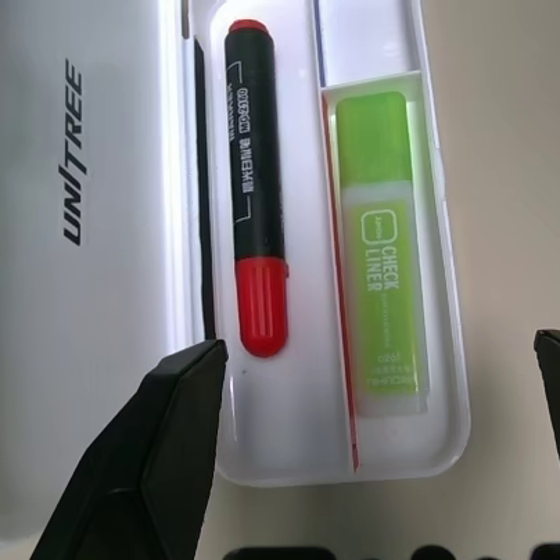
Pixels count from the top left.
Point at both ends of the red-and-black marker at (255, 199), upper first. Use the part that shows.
(245, 20) and (264, 357)
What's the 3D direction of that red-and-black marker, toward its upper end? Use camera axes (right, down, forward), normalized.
(-0.06, -0.96, 0.26)
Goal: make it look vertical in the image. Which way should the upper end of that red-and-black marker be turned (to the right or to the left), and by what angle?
Turn it right by 3°.
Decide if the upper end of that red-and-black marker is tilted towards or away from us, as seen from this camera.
Away.
